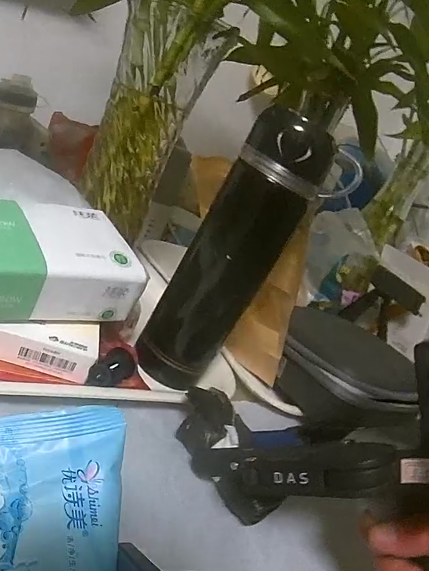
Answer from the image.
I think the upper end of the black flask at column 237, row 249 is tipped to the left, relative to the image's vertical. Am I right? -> no
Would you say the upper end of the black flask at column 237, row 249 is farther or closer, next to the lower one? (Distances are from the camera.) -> closer
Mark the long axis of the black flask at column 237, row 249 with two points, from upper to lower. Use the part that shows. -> column 306, row 116 and column 159, row 382
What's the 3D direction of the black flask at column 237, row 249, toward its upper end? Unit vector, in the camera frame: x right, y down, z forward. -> x=0.48, y=-0.81, z=-0.32
